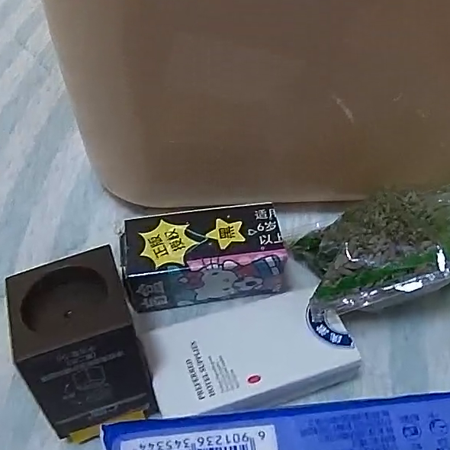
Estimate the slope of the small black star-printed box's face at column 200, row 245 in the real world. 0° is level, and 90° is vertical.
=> 2°
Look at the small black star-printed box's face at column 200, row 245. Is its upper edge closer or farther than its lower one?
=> farther
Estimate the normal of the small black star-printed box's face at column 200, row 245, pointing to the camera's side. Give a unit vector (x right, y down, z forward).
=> x=-0.02, y=-0.60, z=-0.80
